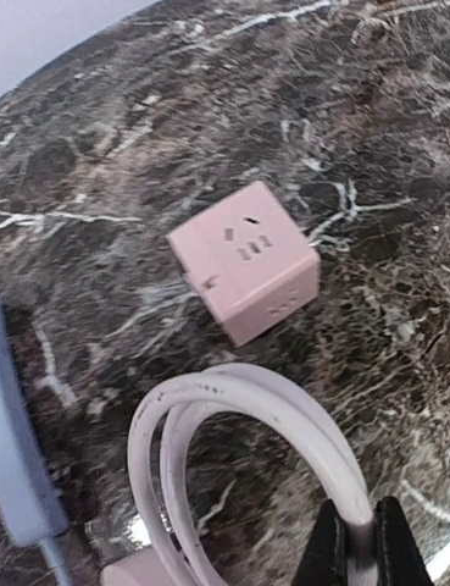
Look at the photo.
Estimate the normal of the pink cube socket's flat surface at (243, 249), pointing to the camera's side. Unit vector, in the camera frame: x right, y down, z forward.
[-0.19, -0.34, -0.92]
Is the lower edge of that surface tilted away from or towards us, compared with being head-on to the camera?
towards
